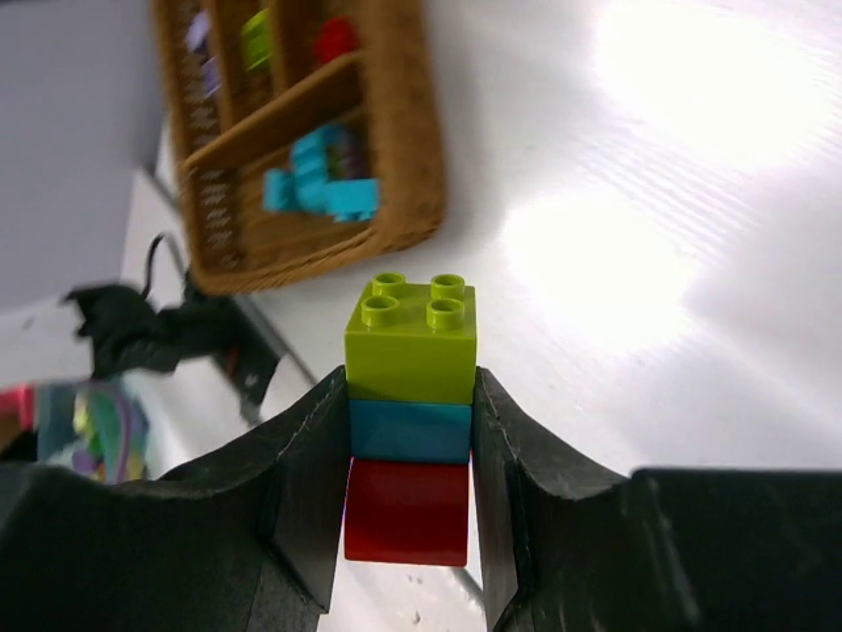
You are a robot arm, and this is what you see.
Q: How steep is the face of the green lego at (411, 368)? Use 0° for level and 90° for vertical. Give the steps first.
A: Normal (right, down, forward): [-0.10, 0.36, -0.93]
Up: [-0.67, 0.13, -0.73]
Result: 38 degrees
